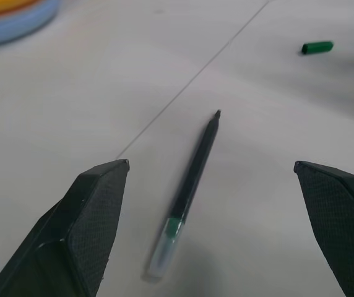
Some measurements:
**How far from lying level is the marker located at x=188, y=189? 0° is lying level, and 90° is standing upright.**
0 degrees.

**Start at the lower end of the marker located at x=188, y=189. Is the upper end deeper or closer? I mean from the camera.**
Deeper.

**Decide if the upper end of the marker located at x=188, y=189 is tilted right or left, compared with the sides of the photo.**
Right.

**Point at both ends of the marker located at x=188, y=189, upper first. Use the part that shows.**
x=219, y=110 and x=154, y=277

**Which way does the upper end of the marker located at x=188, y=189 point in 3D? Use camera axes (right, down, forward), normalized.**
(0.36, -0.76, 0.54)

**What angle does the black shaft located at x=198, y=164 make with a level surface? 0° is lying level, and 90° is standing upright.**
2 degrees.

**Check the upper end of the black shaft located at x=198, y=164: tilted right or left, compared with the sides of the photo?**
Right.

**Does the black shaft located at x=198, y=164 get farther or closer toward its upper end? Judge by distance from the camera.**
Farther.

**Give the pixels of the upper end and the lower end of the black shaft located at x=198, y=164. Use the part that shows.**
x=220, y=110 and x=175, y=219

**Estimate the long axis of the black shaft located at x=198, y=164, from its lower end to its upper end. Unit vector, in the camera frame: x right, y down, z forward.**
(0.36, -0.74, 0.57)

